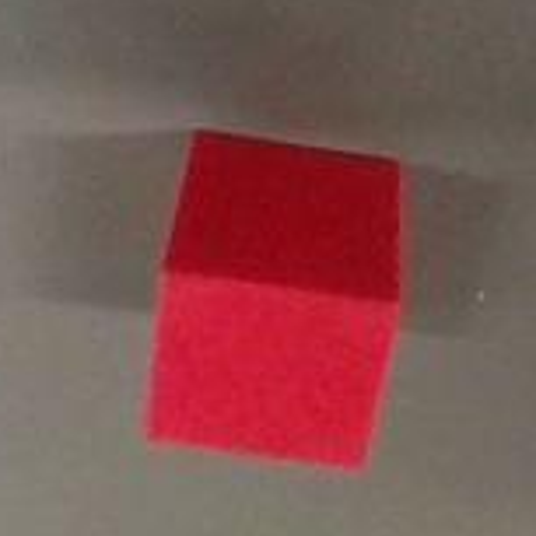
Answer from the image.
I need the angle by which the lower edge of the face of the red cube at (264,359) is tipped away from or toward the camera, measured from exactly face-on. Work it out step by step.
Normal (right, down, forward): [-0.13, 0.58, -0.80]
Result: away from the camera by 39°

